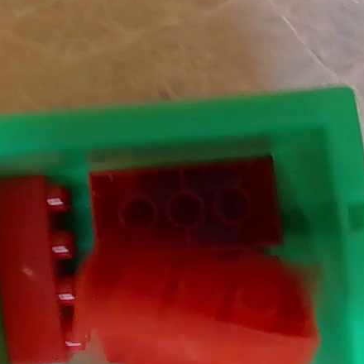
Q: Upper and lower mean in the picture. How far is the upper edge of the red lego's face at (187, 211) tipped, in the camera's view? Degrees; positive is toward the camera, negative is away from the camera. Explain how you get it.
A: Normal (right, down, forward): (0.09, -0.10, -0.99)
Result: -3
